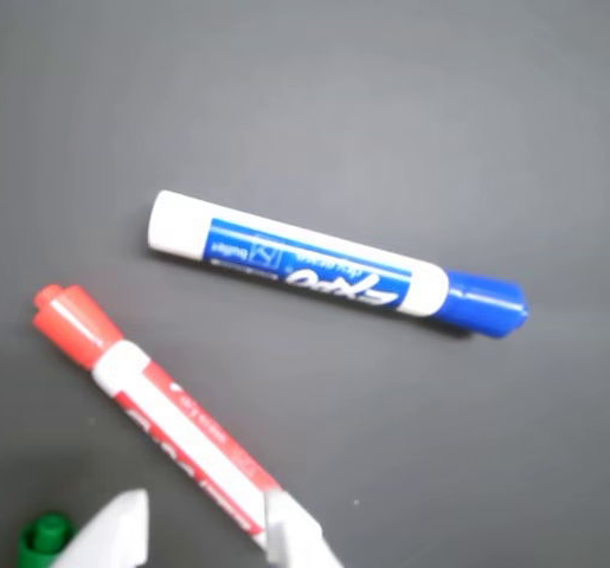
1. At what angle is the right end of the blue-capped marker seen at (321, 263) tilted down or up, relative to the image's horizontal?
15° down
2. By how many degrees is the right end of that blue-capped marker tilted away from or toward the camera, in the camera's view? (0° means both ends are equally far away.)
15° away
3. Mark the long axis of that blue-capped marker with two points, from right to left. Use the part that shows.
(526, 317) and (150, 218)
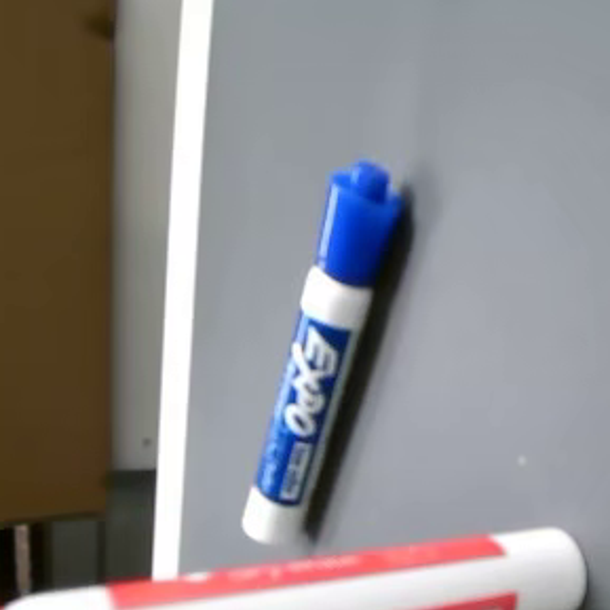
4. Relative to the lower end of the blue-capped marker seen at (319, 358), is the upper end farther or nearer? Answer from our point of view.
nearer
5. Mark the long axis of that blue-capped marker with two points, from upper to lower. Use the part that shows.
(371, 163) and (268, 543)
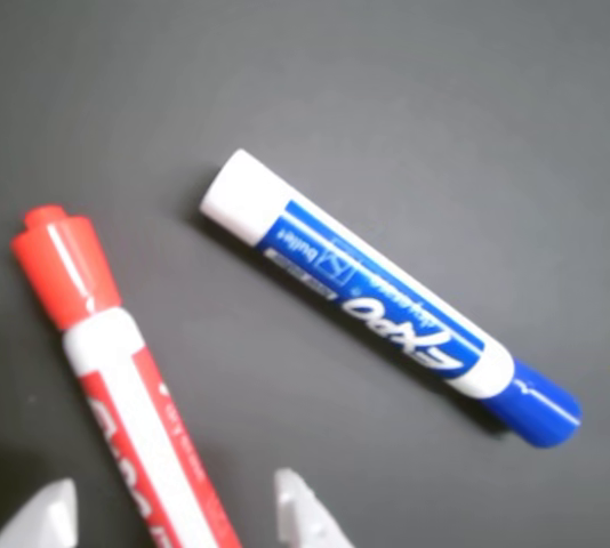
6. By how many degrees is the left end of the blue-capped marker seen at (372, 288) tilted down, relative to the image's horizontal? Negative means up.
-36
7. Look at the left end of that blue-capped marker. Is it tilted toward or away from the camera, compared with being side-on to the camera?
toward
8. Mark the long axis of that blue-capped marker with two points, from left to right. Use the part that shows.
(218, 175) and (571, 434)
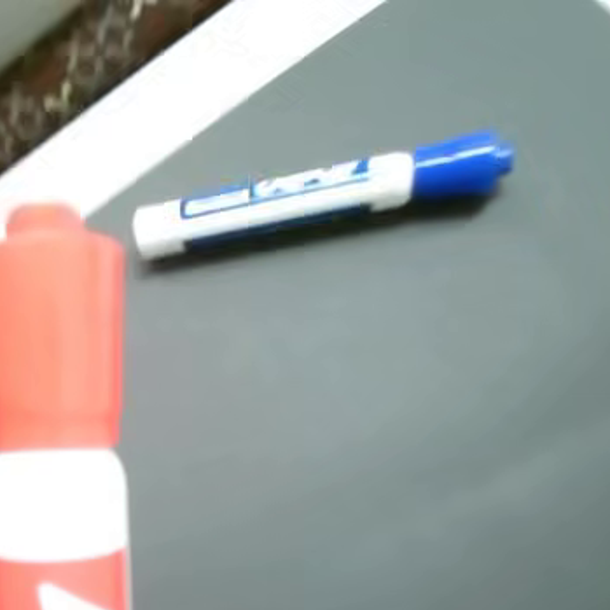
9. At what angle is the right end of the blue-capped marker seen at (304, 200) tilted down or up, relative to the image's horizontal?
12° up
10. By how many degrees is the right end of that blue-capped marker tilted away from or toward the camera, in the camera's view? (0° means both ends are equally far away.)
7° toward
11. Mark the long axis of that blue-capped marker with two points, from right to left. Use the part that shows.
(513, 156) and (134, 237)
